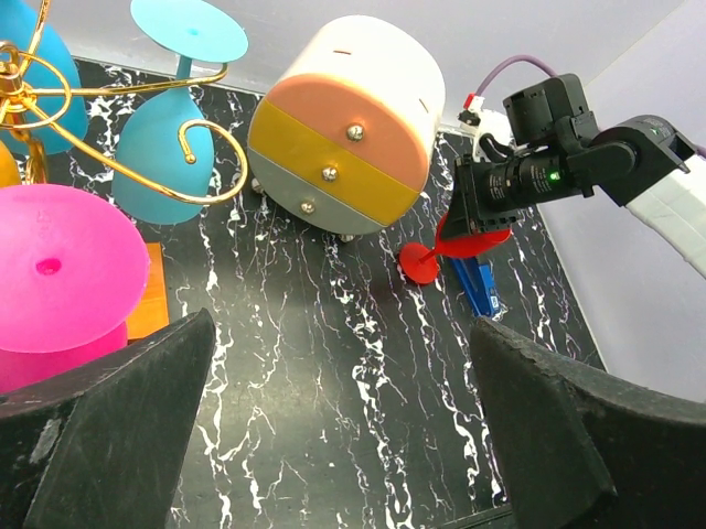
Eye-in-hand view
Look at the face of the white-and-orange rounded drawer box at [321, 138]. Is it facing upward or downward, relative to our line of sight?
Downward
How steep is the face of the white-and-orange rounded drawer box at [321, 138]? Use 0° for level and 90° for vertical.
87 deg
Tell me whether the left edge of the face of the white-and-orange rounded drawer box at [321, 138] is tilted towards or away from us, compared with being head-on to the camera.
Away from us
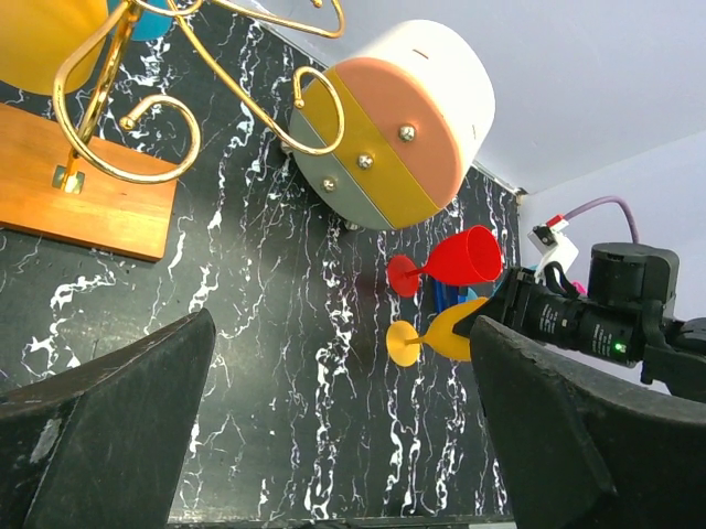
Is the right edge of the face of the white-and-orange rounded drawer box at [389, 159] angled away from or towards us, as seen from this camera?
Towards us
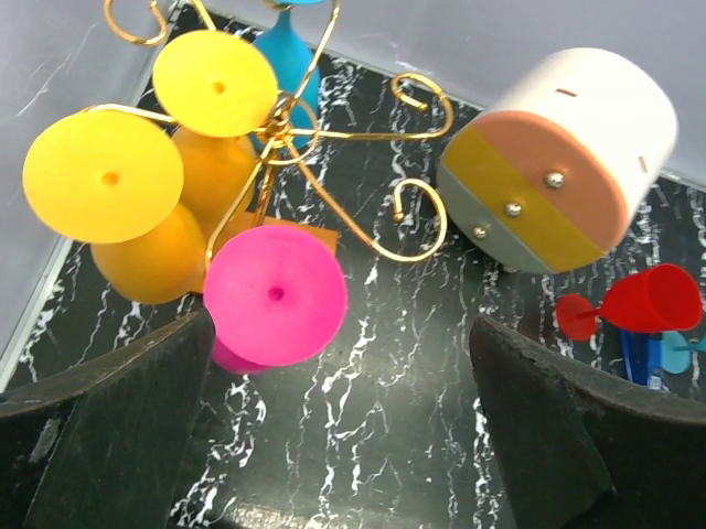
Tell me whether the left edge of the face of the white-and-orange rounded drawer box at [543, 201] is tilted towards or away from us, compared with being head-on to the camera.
Away from us
